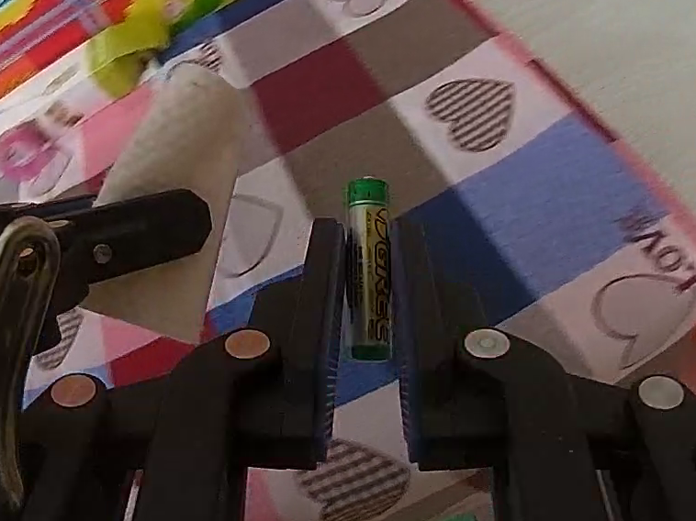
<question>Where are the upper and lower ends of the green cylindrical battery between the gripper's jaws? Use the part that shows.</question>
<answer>369,177 and 371,362</answer>
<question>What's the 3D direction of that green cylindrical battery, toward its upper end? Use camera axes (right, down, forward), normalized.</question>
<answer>[0.01, -0.93, 0.37]</answer>
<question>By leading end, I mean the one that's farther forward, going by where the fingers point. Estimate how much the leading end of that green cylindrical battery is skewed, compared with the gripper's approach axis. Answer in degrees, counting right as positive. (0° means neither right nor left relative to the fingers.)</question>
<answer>-1</answer>
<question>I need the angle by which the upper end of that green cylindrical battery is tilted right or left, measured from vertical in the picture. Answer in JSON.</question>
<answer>{"direction": "left", "degrees": 1}</answer>
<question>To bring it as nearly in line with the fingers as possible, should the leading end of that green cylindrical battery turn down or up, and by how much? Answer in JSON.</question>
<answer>{"turn": "down", "degrees": 36}</answer>
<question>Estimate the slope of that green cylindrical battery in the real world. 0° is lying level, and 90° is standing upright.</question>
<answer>6°.</answer>
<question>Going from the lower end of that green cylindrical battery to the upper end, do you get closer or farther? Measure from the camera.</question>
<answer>Farther.</answer>
